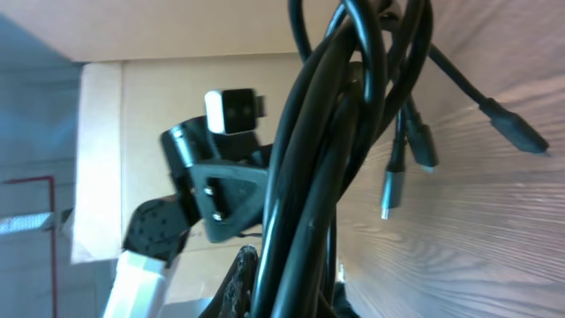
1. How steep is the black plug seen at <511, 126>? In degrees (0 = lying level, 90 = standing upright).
1 degree
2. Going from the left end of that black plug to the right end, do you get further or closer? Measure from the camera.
Closer
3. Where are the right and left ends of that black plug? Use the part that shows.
<541, 154> and <484, 101>
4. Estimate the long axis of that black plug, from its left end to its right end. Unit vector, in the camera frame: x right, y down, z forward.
(0.16, 0.73, -0.67)
